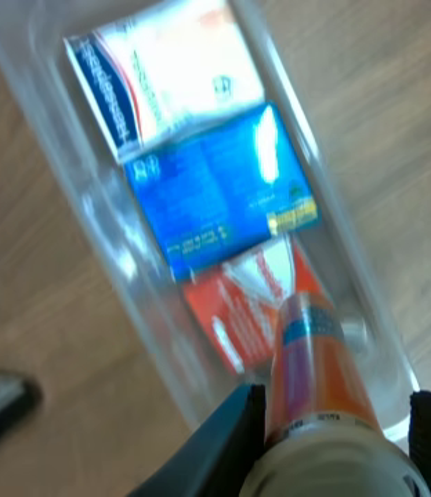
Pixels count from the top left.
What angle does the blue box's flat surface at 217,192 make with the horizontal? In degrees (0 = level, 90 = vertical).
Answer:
3°
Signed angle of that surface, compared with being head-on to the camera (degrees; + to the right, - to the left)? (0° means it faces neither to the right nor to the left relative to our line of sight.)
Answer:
-13
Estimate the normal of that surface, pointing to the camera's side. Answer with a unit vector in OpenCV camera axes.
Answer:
x=-0.23, y=0.18, z=-0.96
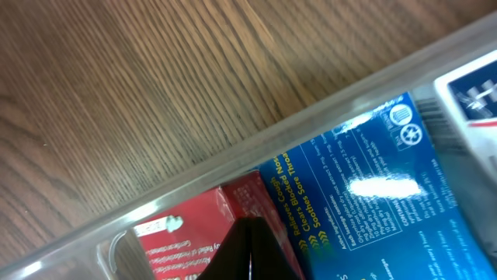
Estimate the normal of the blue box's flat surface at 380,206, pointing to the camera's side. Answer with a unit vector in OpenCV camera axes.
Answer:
x=-0.15, y=0.01, z=-0.99
